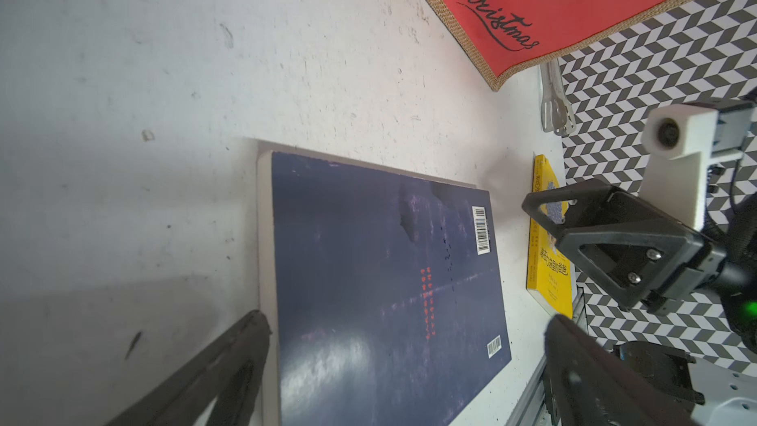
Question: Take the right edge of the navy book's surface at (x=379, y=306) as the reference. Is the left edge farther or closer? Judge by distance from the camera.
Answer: Closer

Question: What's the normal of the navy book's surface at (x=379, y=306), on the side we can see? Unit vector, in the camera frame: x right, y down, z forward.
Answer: x=0.72, y=-0.12, z=-0.68

